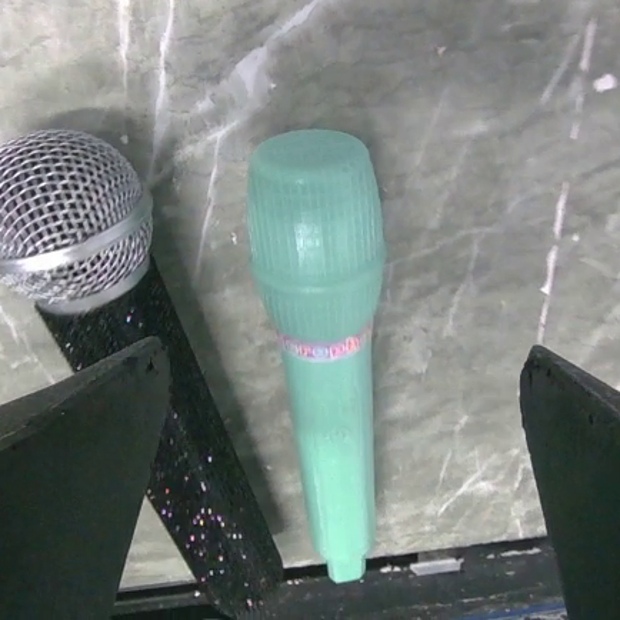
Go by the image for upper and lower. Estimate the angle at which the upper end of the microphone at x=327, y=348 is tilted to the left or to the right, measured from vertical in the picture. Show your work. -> Ends: upper x=313, y=130; lower x=341, y=582
Result: to the left by 4°
